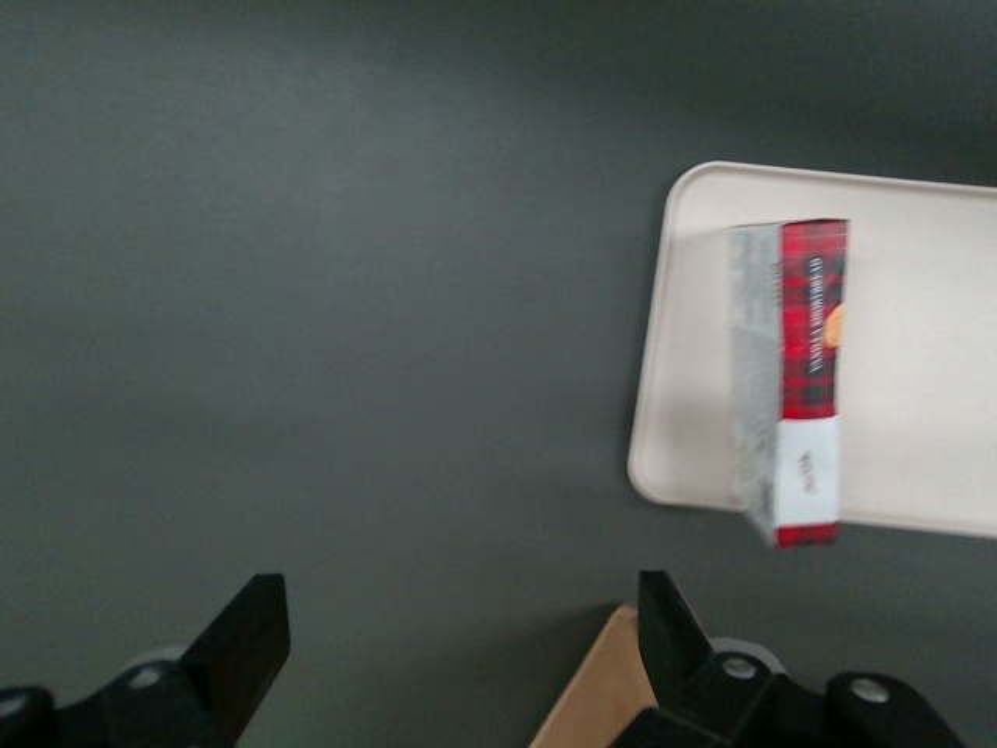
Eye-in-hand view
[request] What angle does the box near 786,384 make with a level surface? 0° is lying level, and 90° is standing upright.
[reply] 1 degree
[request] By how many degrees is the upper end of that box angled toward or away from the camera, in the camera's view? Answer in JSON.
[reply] {"direction": "toward", "degrees": 15}
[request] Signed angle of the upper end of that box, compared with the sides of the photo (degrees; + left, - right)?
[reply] -1
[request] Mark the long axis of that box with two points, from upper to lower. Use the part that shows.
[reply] 788,222 and 783,546
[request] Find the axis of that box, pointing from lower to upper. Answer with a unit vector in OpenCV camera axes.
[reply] x=-0.09, y=-0.98, z=-0.20
